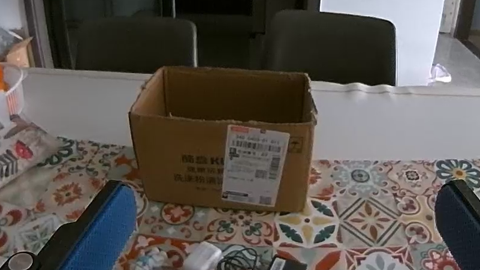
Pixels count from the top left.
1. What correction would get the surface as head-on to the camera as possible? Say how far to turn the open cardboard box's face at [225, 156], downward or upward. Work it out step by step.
Normal (right, down, forward): (-0.13, 0.56, -0.82)
Result: turn it 38° upward
